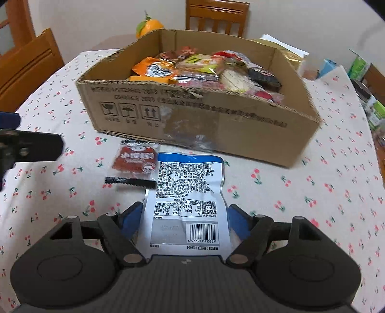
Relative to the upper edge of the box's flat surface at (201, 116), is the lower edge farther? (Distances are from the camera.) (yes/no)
yes
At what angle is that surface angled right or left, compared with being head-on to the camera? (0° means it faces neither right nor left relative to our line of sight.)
left by 12°
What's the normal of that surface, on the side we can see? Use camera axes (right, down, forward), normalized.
(-0.20, 0.78, -0.59)
